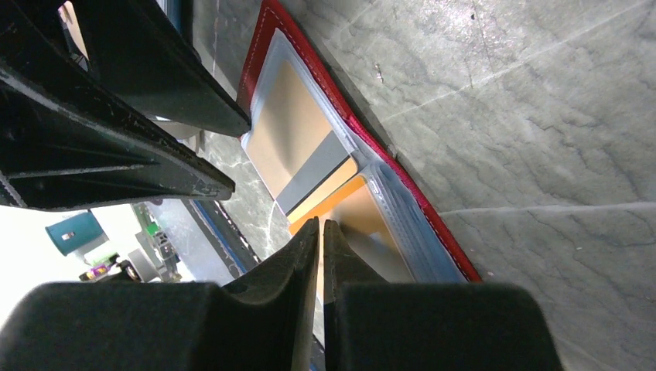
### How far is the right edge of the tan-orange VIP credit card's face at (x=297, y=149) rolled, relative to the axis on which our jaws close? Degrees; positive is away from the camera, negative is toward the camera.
-47

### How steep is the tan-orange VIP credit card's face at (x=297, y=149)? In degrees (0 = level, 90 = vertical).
4 degrees

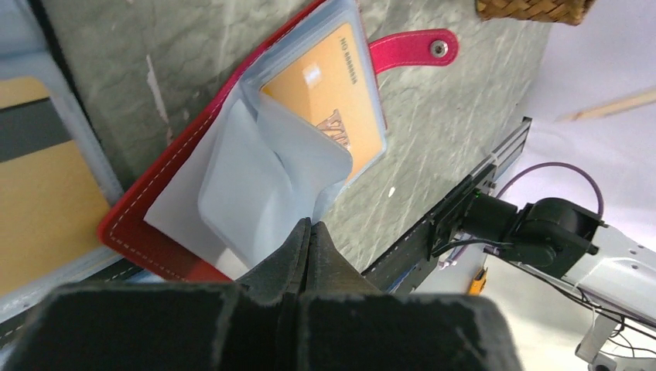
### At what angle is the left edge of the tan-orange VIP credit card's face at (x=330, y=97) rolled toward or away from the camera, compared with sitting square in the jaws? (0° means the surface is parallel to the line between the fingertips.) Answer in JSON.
{"direction": "toward", "degrees": 41}

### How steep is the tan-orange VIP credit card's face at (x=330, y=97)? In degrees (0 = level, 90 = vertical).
7 degrees

